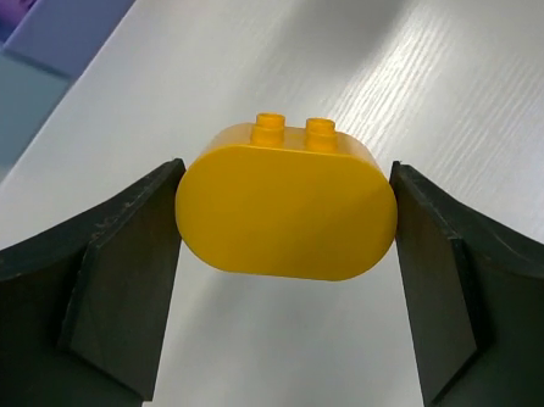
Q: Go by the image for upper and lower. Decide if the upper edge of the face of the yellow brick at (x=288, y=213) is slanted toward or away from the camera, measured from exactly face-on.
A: toward
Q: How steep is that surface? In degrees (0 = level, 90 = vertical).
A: 20°
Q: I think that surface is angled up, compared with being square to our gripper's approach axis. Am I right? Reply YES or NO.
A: YES
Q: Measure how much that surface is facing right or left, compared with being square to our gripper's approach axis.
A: left by 1°
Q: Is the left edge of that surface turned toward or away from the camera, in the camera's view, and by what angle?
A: away by 3°
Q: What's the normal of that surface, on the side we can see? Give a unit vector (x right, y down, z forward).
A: (-0.08, 0.36, -0.93)
